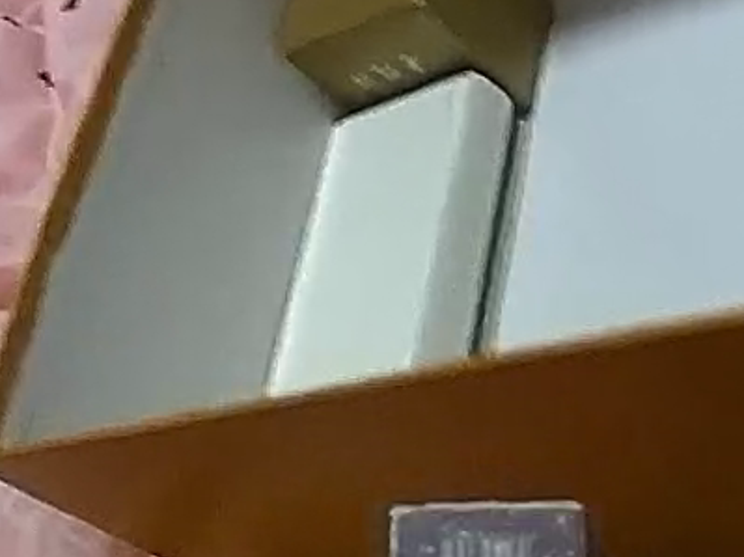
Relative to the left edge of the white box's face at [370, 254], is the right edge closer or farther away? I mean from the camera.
closer

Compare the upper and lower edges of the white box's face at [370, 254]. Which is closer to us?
the lower edge

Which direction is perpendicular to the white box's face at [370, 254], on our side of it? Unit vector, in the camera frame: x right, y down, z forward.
(-0.65, -0.45, -0.61)

